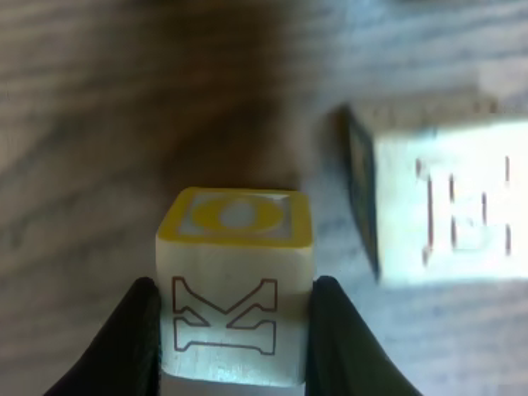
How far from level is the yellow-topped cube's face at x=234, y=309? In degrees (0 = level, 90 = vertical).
5 degrees
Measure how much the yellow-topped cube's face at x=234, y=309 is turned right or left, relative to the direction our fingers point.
8 degrees left
